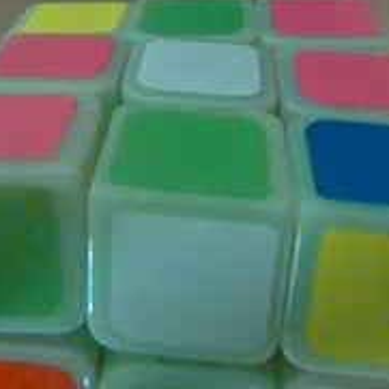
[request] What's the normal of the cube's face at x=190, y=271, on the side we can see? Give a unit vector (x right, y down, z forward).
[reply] [-0.06, 0.53, -0.85]
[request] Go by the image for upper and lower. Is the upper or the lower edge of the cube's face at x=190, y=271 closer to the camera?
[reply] the upper edge
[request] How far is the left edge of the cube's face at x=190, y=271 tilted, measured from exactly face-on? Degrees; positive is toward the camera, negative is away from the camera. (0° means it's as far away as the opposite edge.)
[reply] -5
